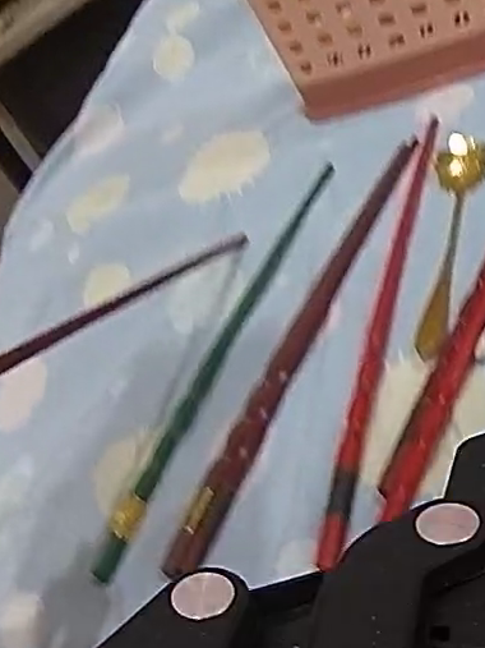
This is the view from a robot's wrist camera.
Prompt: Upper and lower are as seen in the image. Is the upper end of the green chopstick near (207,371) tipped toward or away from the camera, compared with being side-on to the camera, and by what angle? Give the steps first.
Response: Ends: upper (333,166); lower (96,580)
Axis, lower to upper (right, down, forward): x=0.49, y=-0.78, z=0.38
Result: 20° away from the camera

